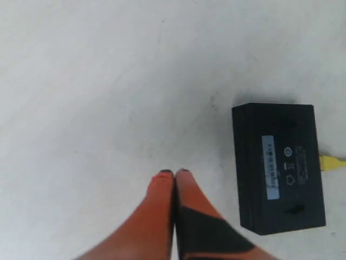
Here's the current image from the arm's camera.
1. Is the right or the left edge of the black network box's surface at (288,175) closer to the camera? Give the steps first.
Normal (right, down, forward): (0.33, -0.09, -0.94)
Result: Left
